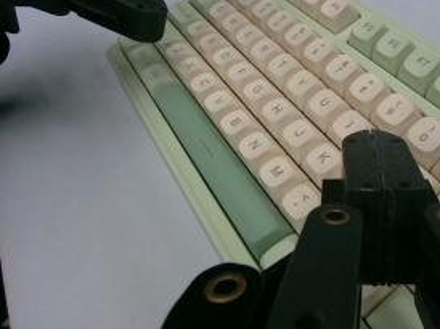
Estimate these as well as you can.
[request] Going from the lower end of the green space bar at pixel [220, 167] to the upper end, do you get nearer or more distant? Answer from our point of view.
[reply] more distant
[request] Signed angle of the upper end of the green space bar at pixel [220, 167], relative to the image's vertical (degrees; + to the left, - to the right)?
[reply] 35
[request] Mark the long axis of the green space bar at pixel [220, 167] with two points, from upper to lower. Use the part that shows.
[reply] [162, 83] and [276, 246]
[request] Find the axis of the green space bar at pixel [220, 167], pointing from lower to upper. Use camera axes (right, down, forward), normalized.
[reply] x=-0.43, y=-0.64, z=0.64
